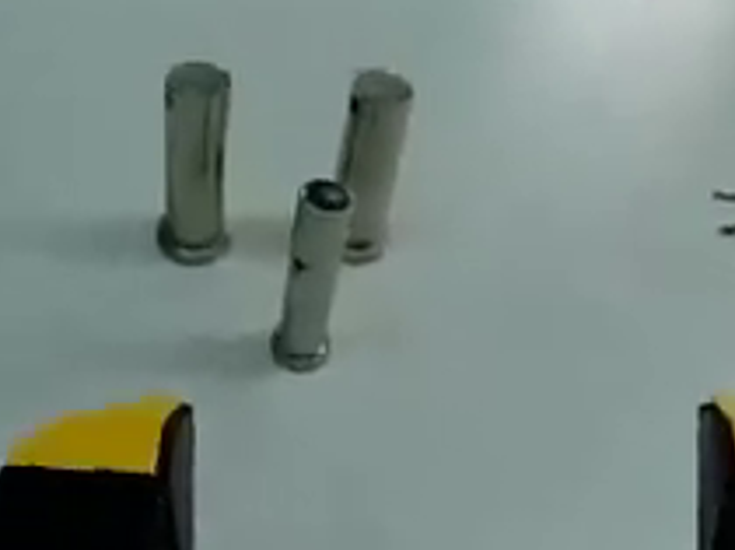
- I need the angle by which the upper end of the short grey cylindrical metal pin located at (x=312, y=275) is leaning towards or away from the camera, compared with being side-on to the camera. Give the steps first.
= Ends: upper (x=328, y=179); lower (x=296, y=371)
Axis, lower to upper (right, down, forward): (0.17, -0.71, -0.68)
Result: towards by 45 deg
